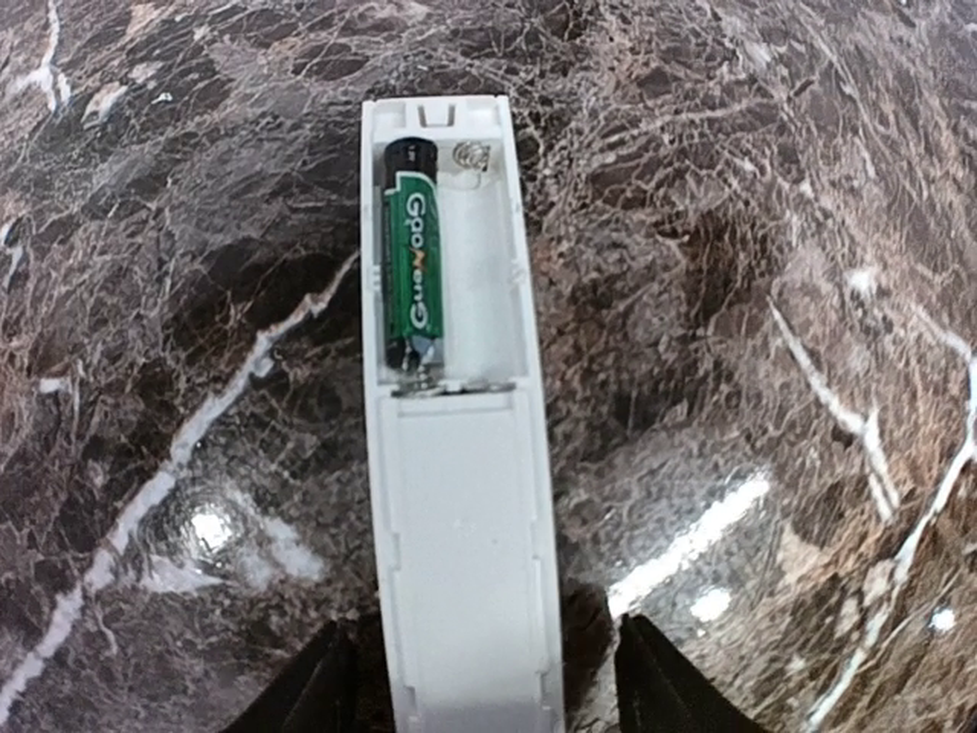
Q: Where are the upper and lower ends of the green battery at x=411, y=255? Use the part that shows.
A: x=410, y=138 and x=413, y=373
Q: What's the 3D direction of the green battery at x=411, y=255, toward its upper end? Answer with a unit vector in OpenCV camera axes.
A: [-0.05, -0.99, 0.14]
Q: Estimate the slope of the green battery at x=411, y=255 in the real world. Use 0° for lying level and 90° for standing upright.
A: 1 degree
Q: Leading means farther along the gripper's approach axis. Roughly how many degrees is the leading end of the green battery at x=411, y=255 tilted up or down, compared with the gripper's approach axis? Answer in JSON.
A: {"direction": "up", "degrees": 58}
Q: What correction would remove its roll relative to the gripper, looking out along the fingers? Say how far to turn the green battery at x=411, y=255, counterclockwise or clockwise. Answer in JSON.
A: {"turn": "clockwise", "degrees": 2}
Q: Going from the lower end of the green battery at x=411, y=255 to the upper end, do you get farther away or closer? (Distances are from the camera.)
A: Farther away
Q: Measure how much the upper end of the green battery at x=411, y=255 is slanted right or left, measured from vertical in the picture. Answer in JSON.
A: {"direction": "left", "degrees": 1}
